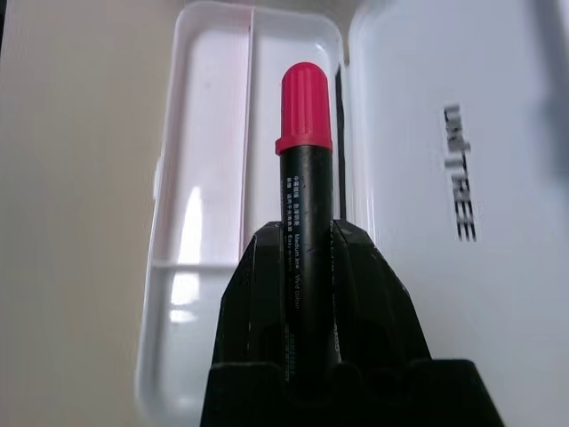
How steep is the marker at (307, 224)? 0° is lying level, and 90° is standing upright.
5 degrees
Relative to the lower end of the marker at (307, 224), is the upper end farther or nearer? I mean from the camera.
farther
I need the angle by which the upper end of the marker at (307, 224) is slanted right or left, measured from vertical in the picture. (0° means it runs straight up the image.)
left by 1 degree
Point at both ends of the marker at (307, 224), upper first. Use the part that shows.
(303, 62) and (310, 392)
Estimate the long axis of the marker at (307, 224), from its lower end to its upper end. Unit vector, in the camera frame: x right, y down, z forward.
[-0.01, -0.99, 0.16]
